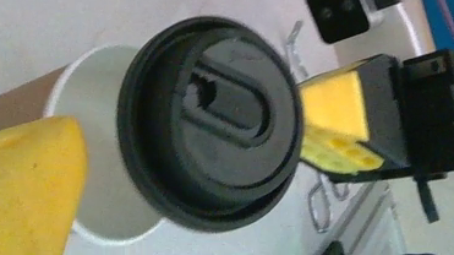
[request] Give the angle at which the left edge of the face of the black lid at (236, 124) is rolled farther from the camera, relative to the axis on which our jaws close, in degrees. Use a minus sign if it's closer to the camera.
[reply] -43
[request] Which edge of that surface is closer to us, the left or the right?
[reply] left
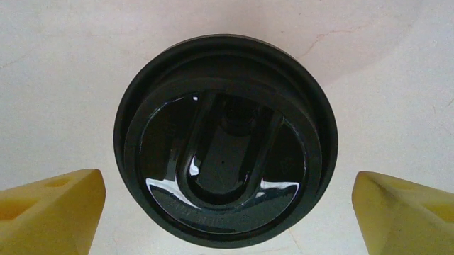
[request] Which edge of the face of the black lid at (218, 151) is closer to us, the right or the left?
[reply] right
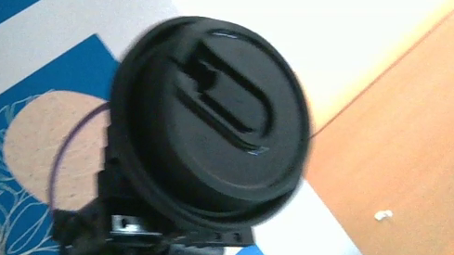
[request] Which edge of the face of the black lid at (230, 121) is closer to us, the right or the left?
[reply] left
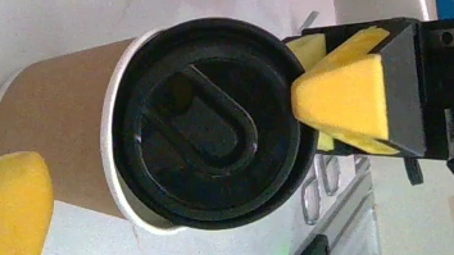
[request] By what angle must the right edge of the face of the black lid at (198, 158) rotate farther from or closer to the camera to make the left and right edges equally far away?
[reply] turn it 4 degrees closer to the camera
